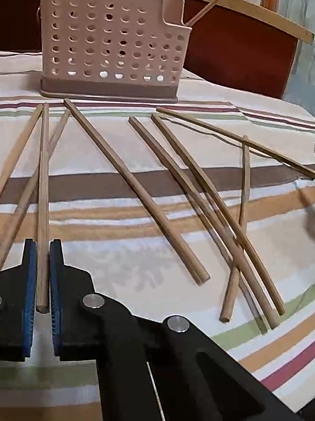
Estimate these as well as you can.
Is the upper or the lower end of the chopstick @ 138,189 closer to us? lower
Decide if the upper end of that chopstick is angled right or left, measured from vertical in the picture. left
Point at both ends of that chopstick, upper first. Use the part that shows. 64,100 and 204,282
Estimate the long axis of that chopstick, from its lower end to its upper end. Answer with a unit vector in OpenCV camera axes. (-0.55, -0.71, 0.44)
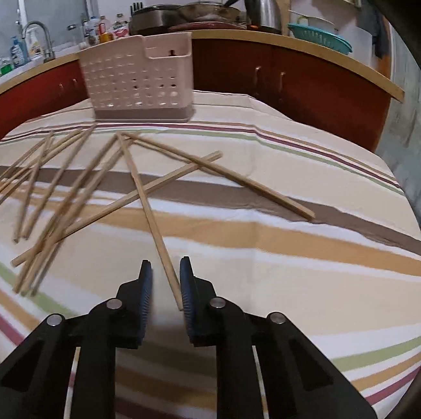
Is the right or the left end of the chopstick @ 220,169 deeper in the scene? left
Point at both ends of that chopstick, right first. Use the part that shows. 314,219 and 121,132
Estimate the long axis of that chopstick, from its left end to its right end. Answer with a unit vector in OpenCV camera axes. (0.82, 0.46, -0.34)
